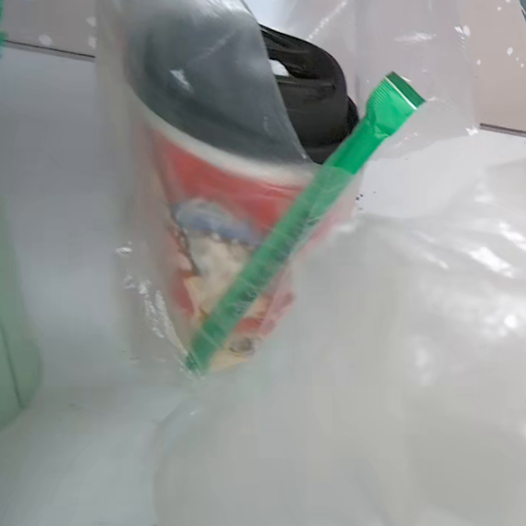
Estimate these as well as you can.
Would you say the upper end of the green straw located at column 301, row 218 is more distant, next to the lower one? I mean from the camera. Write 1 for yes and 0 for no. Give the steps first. Ends: upper column 407, row 82; lower column 185, row 368
Axis, lower to upper (right, down, forward): (0.39, -0.56, -0.73)
Result: 0
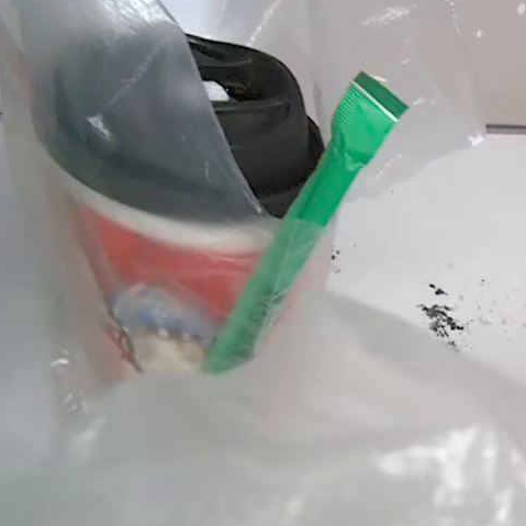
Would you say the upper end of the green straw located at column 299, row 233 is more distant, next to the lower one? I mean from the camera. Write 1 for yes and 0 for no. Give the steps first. Ends: upper column 385, row 86; lower column 215, row 376
Axis, lower to upper (right, down, forward): (0.40, -0.65, -0.64)
Result: 0
